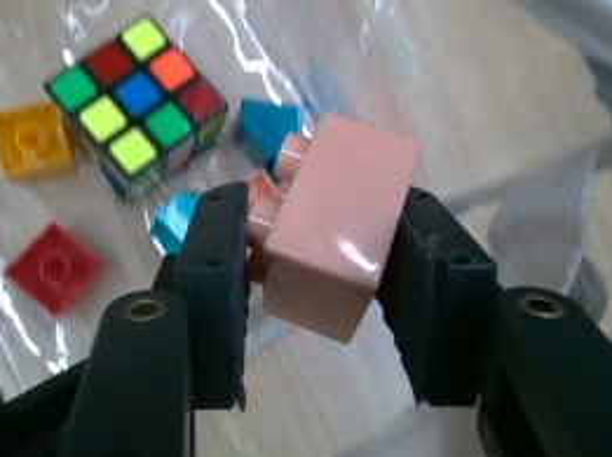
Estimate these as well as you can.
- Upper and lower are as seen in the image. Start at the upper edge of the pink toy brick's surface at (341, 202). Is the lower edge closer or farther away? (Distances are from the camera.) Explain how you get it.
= Normal (right, down, forward): x=0.06, y=-0.48, z=-0.87
Result: Closer
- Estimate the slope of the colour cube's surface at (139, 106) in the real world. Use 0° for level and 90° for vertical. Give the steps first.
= Normal (right, down, forward): x=0.26, y=-0.14, z=-0.96
Up: x=0.26, y=-0.13, z=-0.96
Result: 1°
